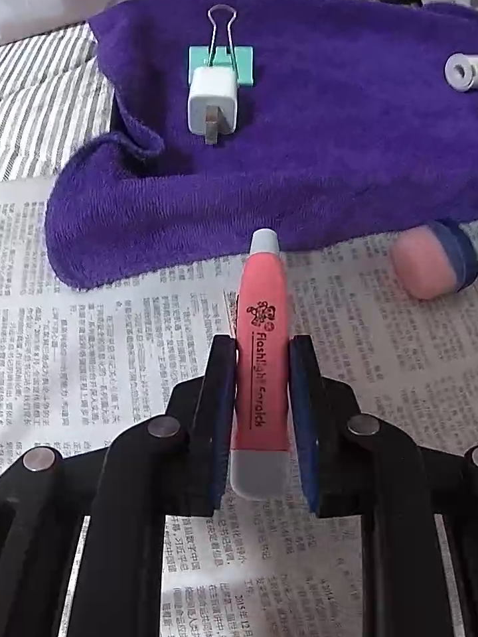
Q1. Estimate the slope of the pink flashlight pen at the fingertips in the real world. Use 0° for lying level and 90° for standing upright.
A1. 6 degrees

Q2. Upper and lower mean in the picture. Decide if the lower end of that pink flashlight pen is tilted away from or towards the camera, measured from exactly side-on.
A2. Towards

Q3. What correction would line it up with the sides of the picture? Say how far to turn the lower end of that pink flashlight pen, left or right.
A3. 0 degrees

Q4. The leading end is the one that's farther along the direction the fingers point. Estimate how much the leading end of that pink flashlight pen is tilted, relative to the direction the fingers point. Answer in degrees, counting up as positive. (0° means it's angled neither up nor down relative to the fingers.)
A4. 45

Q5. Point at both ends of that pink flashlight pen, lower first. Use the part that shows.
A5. 261,500 and 262,229

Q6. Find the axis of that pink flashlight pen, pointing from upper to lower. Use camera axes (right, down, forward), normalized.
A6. (-0.03, 0.94, -0.33)

